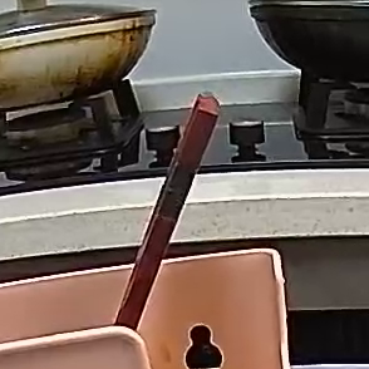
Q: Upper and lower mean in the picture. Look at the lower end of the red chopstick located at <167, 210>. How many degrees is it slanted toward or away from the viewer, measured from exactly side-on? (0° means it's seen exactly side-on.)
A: away by 18 deg
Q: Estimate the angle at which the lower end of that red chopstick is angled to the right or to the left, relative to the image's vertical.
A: left by 20 deg
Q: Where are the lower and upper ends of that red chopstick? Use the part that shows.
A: <125, 327> and <211, 94>
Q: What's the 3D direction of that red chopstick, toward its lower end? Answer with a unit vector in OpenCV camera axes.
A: x=-0.32, y=0.91, z=0.27
